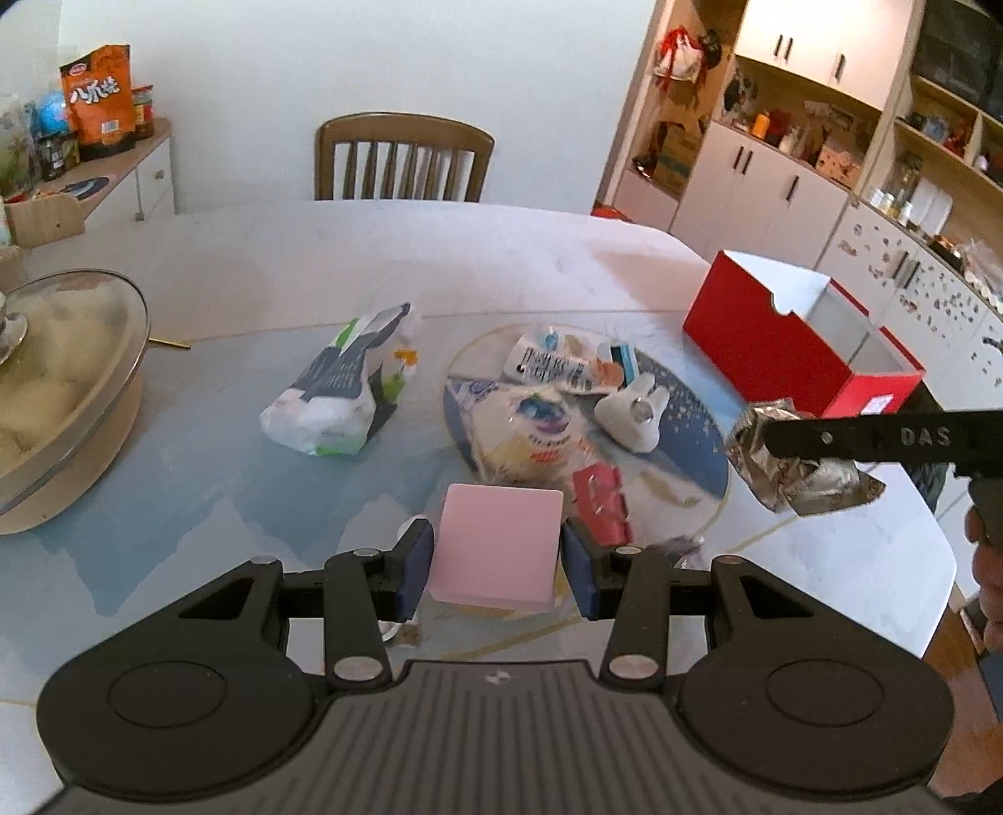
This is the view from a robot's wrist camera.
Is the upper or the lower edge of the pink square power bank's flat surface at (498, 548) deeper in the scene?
the upper edge
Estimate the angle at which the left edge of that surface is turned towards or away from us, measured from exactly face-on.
7 degrees away from us
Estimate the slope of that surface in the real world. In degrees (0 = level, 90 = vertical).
21 degrees
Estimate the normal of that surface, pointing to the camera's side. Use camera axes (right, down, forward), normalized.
(-0.12, -0.60, -0.79)
